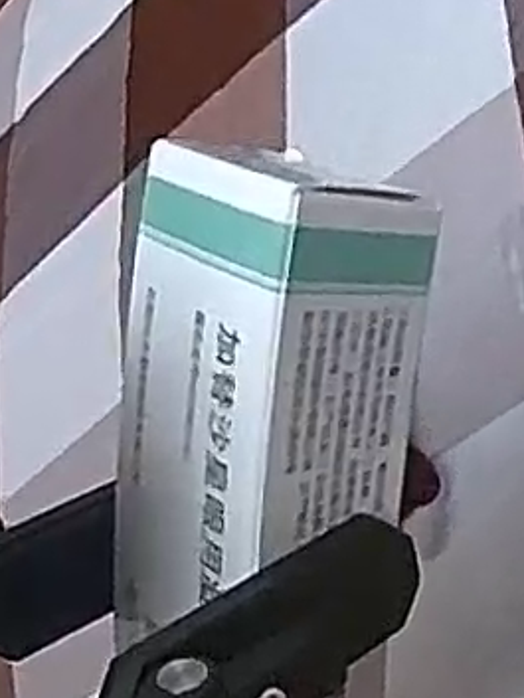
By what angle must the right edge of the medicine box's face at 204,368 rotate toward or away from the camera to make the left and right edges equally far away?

turn it 52 degrees away from the camera

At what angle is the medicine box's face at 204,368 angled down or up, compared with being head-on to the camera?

4 degrees down

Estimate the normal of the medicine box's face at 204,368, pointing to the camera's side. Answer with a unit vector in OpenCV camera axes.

[-0.76, 0.03, -0.65]

